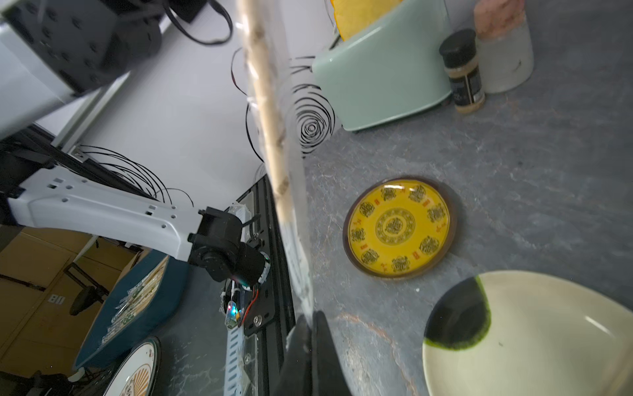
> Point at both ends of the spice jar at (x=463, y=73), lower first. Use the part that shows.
(x=469, y=112) and (x=457, y=31)
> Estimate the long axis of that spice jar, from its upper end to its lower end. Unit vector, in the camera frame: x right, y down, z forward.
(0.54, 0.57, 0.61)
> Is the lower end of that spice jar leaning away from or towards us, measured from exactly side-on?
away from us
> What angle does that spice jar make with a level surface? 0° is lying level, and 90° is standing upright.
89 degrees
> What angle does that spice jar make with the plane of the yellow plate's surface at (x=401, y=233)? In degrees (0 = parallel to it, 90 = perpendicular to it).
88 degrees
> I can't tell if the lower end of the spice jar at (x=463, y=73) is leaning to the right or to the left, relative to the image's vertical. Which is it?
to the right
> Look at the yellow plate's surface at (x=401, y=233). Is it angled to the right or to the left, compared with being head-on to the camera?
to the left
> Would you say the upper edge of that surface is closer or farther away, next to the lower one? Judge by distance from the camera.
farther away
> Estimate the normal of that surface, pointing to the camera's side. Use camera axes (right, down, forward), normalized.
(-0.57, -0.57, -0.59)
